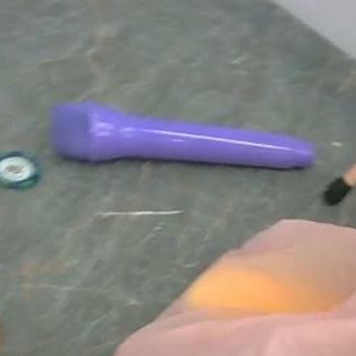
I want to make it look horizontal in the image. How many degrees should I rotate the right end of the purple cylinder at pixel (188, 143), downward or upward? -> Turn it 6° up
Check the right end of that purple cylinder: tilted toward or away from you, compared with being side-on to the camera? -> Away
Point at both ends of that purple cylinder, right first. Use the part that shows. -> (314, 155) and (50, 129)
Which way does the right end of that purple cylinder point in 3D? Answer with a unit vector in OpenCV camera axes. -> x=0.97, y=0.04, z=0.23
